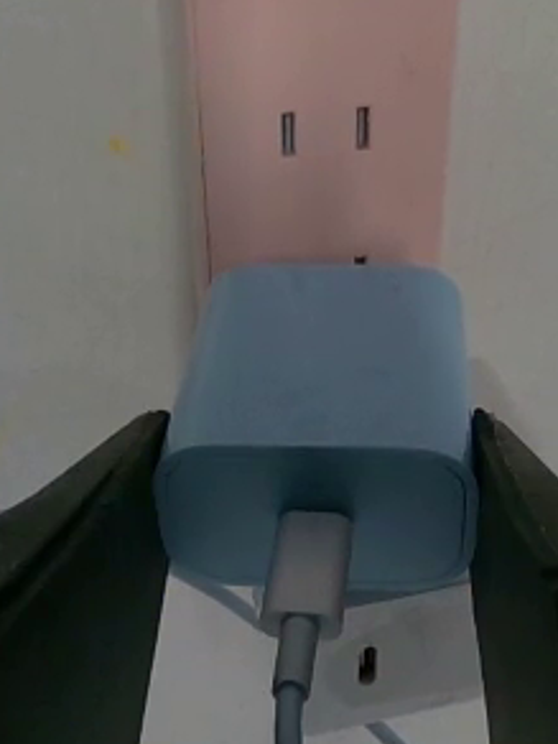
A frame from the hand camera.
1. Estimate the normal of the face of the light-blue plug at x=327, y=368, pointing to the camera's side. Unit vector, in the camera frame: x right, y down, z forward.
(-0.06, -0.79, -0.60)
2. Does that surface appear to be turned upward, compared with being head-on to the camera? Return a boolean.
True
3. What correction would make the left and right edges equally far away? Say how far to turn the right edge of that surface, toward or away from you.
Turn it 3° away from me.
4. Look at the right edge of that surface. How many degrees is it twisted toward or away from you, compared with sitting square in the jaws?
0°.
